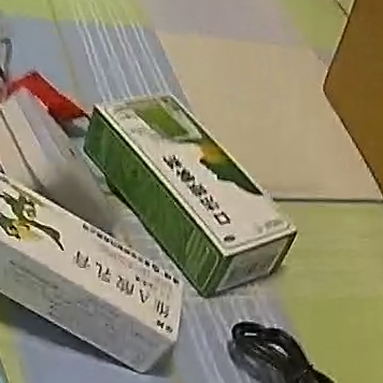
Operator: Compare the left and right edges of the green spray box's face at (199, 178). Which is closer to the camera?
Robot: the left edge
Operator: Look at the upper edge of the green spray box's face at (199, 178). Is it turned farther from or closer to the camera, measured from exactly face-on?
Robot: farther from the camera
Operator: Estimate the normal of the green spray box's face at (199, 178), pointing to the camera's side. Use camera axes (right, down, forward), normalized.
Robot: x=0.34, y=-0.72, z=-0.60
